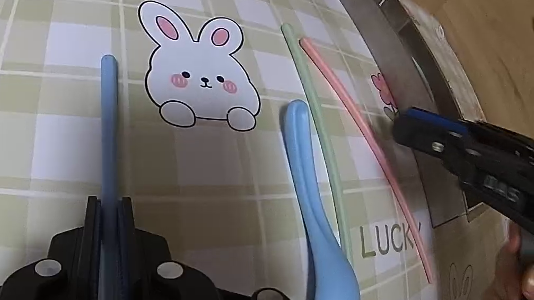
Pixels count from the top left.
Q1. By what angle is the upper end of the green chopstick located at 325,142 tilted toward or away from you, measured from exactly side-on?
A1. 22° away

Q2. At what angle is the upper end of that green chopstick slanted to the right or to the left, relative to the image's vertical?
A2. 15° left

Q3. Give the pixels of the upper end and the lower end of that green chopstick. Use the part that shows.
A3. 284,23 and 347,265

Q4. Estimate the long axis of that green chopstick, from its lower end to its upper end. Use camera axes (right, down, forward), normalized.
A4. [-0.19, -0.91, 0.36]

